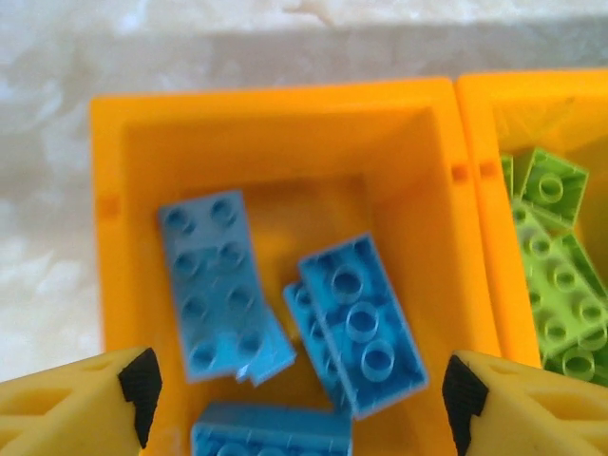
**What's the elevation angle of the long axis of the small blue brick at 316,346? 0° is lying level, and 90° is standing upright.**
0 degrees

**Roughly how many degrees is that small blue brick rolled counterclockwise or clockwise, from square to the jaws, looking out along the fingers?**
CCW by 26 degrees

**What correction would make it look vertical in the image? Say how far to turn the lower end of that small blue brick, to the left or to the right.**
turn it left by 22 degrees

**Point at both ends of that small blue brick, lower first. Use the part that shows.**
344,415 and 291,284

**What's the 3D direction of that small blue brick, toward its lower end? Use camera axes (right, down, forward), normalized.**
(0.38, 0.92, -0.09)

